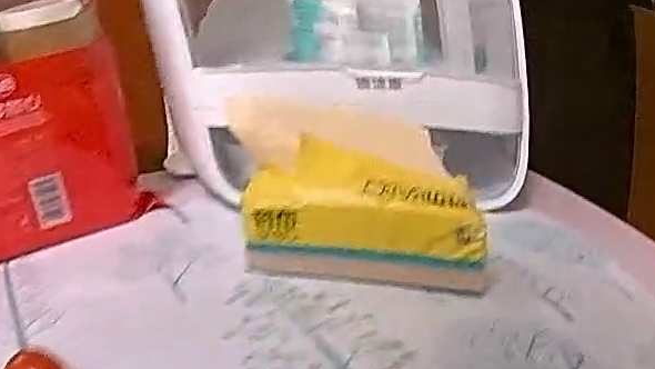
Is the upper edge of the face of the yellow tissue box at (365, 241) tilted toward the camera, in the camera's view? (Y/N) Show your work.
Normal (right, down, forward): x=-0.07, y=0.25, z=-0.97
Result: Y
